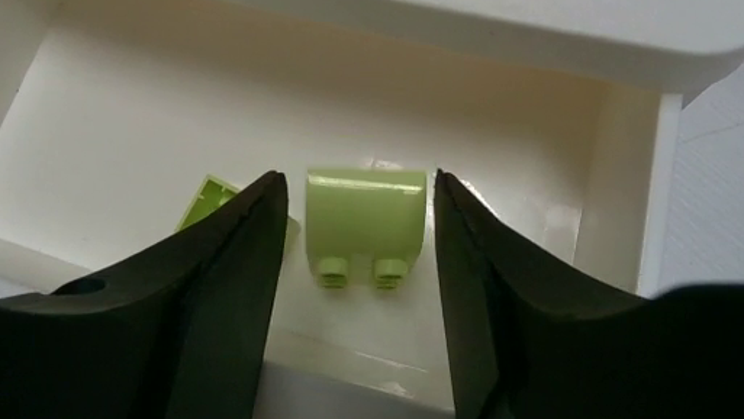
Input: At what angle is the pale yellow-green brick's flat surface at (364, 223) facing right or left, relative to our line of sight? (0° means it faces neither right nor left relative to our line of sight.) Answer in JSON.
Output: {"direction": "left", "degrees": 4}
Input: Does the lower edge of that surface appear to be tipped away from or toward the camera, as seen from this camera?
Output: away
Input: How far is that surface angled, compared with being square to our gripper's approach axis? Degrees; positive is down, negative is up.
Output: -28
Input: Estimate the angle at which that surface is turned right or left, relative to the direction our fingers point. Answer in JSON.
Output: {"direction": "left", "degrees": 1}
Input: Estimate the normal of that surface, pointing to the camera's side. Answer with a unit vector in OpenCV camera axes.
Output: [-0.04, 0.53, -0.85]
